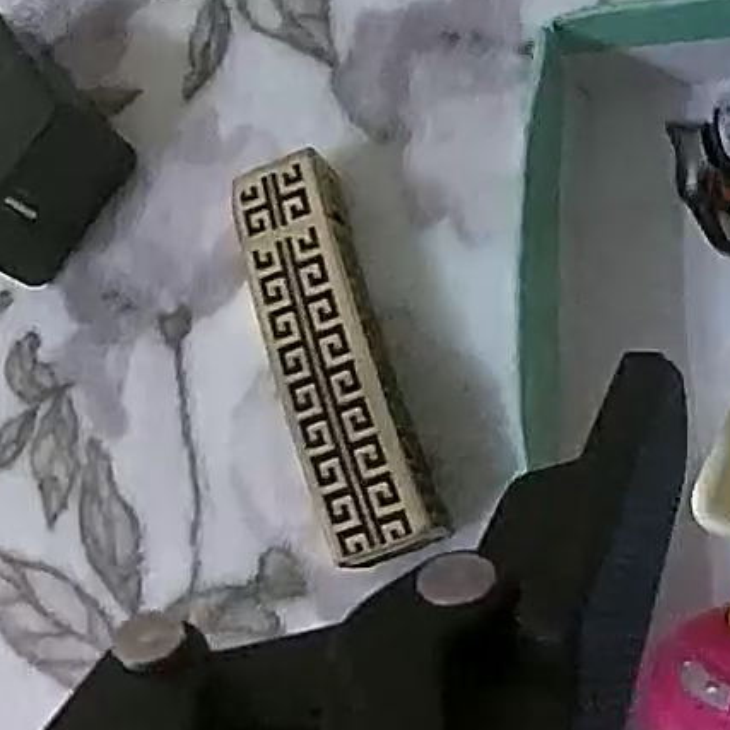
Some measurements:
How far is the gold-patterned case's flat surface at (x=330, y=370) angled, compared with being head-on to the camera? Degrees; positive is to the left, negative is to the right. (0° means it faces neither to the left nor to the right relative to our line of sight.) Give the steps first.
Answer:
Normal (right, down, forward): (-0.33, -0.18, -0.93)
Result: 22
